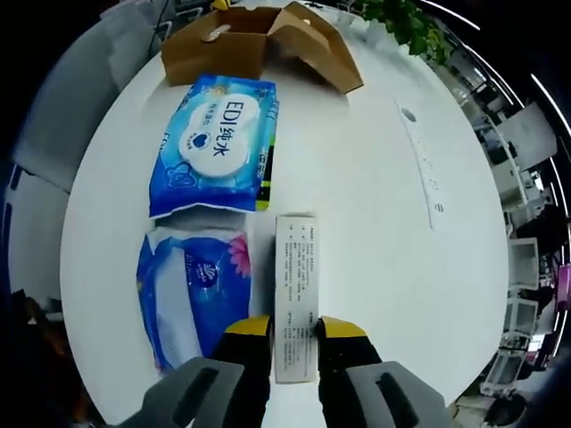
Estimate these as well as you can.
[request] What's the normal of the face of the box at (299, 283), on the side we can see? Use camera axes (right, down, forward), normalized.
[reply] (0.00, -0.31, -0.95)
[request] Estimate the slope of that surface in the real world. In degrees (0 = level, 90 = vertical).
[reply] 11 degrees
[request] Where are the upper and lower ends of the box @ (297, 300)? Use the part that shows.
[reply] (296, 216) and (296, 383)
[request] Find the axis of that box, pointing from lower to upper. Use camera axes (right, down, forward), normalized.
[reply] (0.01, -0.94, 0.33)
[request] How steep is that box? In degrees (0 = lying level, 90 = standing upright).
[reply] 3 degrees
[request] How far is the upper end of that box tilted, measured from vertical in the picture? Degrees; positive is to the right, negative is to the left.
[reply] 0
